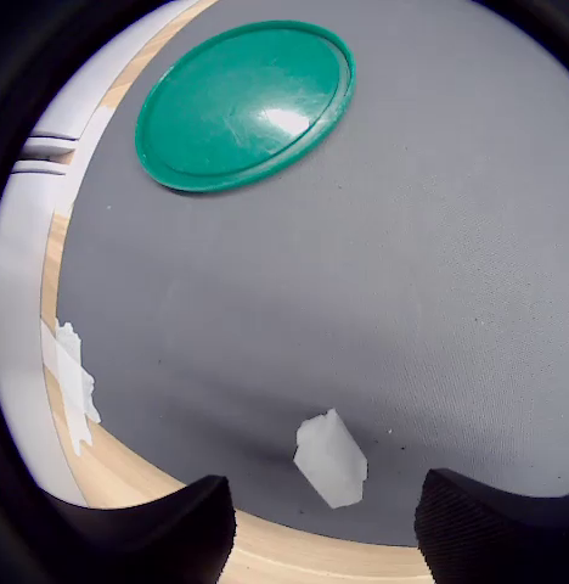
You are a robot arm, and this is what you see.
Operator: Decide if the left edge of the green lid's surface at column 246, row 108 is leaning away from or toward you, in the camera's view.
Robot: Away from me
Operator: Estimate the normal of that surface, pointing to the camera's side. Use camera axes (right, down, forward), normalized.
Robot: x=-0.22, y=0.07, z=-0.97
